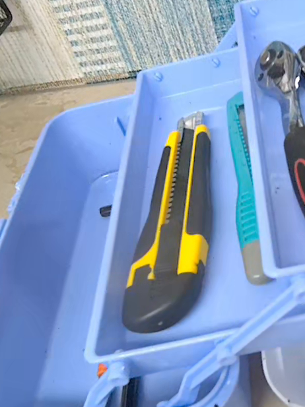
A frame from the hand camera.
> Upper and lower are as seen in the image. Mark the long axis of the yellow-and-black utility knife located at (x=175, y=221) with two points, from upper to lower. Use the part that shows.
(x=195, y=111) and (x=154, y=335)
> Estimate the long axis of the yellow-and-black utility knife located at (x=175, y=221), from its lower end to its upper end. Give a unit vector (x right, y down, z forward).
x=0.17, y=-0.70, z=0.69
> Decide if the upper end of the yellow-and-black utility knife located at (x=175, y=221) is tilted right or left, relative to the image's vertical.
Right
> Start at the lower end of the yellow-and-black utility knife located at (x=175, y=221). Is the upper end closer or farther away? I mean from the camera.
Farther away
